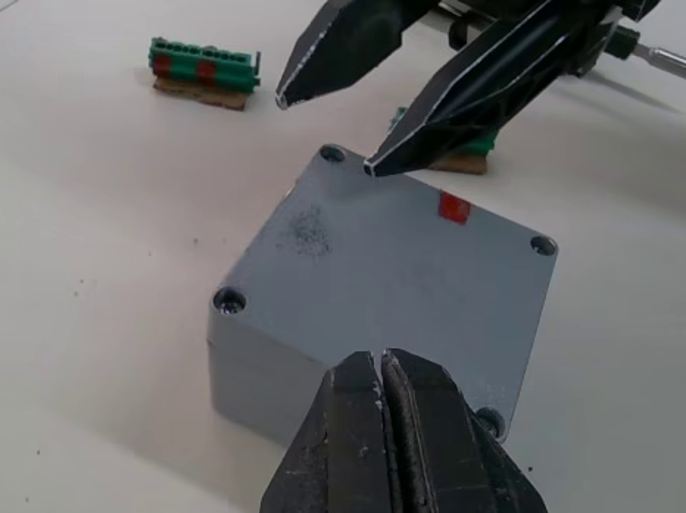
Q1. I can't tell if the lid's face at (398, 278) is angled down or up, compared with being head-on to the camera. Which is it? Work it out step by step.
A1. Normal (right, down, forward): x=0.19, y=-0.61, z=-0.77
Result: up

